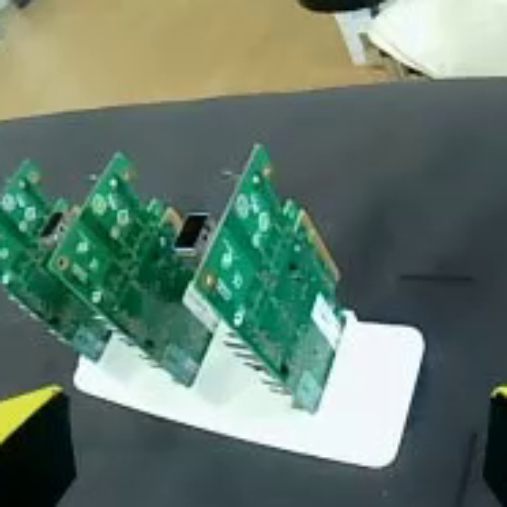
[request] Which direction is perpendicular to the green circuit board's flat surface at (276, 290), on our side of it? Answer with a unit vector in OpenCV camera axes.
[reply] x=0.83, y=0.10, z=-0.55
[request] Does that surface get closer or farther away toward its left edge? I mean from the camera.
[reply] Closer
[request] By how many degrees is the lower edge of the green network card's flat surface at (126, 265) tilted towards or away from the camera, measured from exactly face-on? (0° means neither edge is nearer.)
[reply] 8 deg away from the camera
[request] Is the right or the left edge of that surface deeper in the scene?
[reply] The right edge
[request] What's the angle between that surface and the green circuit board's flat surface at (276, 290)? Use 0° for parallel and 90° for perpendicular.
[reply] 2 deg
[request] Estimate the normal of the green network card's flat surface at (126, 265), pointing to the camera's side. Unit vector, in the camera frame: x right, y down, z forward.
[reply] x=0.82, y=0.08, z=-0.57
